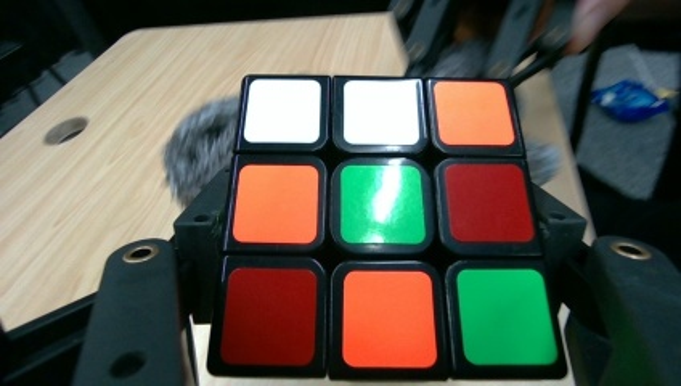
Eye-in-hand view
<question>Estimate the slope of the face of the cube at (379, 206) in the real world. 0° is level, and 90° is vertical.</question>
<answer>21 degrees.</answer>
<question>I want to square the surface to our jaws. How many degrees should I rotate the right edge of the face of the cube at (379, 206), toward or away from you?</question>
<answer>Turn it 3 degrees away from me.</answer>
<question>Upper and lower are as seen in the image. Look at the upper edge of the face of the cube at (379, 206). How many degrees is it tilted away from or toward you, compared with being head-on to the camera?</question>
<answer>18 degrees away.</answer>
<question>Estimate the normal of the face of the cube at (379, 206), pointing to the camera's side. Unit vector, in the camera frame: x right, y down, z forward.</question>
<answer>(-0.05, -0.34, -0.94)</answer>
